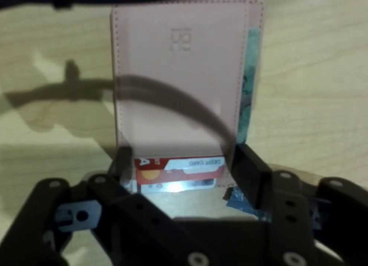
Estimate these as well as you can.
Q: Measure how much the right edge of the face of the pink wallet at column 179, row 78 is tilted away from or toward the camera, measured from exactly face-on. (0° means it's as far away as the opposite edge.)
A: 13° away
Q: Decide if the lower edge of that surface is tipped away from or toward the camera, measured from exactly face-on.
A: away
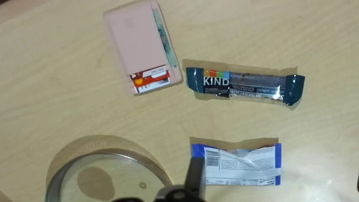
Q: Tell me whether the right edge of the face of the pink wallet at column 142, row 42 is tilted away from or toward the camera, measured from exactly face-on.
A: toward
